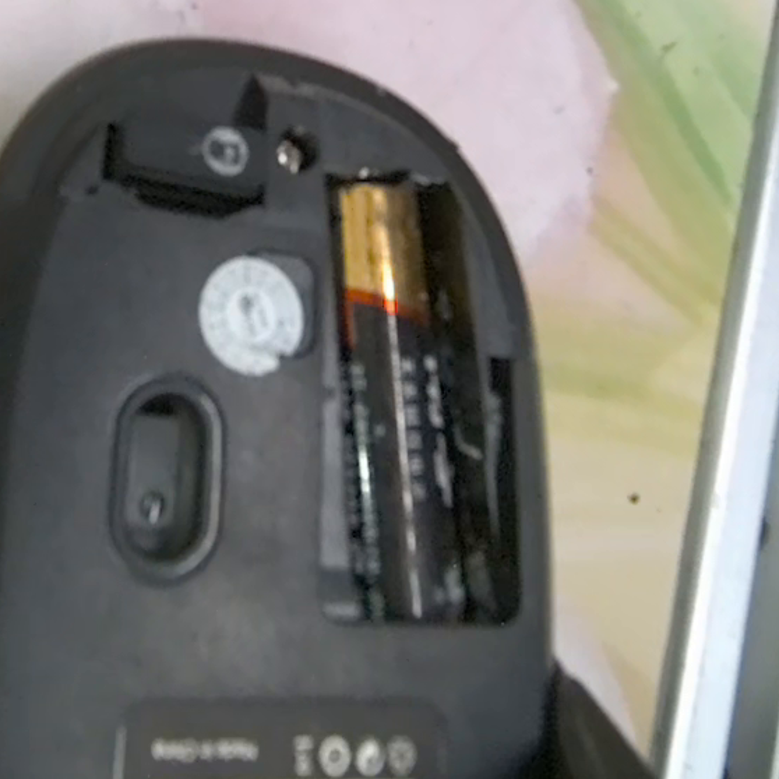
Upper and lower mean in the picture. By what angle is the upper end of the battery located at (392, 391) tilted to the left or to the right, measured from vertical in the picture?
To the left by 4°.

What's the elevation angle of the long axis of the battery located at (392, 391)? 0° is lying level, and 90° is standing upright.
13°.

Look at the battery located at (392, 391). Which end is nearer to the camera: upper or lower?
The lower end.

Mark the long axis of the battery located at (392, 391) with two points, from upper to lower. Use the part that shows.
(377, 178) and (409, 622)

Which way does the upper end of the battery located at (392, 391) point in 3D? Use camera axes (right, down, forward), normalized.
x=-0.06, y=-0.98, z=0.20

